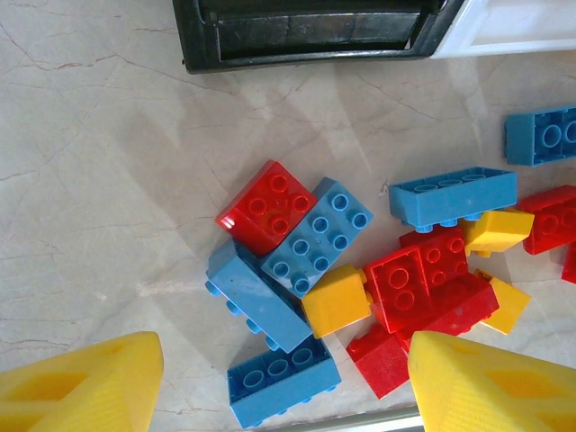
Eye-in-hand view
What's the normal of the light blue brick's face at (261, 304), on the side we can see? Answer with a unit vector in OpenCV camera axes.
(0.22, 0.23, -0.95)
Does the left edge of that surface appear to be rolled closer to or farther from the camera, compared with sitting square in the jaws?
Closer
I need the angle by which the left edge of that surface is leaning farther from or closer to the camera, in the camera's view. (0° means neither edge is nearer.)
9 deg closer
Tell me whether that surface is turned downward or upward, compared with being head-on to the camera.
Down
